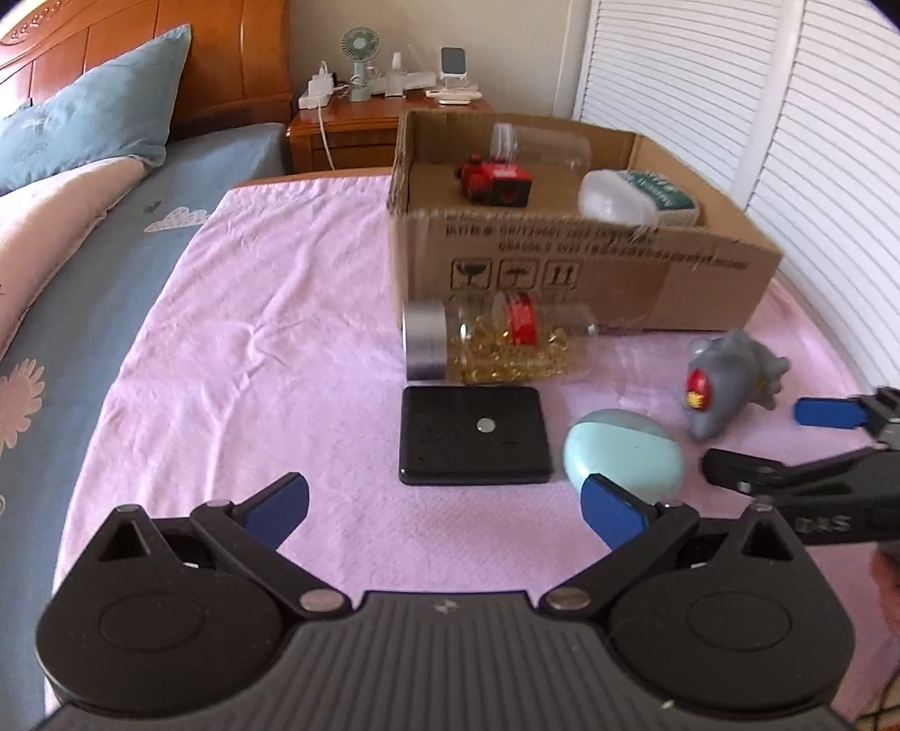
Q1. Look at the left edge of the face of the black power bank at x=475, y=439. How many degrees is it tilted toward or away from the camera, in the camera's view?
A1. toward the camera by 7 degrees

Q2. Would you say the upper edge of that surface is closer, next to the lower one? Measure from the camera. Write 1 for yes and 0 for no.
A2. 0

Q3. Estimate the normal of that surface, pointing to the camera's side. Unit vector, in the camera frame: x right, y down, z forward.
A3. [0.05, -0.67, -0.74]

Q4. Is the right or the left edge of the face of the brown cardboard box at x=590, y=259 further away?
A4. the right edge

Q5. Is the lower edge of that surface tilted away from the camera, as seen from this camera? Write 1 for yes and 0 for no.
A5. 1

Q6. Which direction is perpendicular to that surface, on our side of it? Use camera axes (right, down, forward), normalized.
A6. [0.09, 0.73, -0.68]

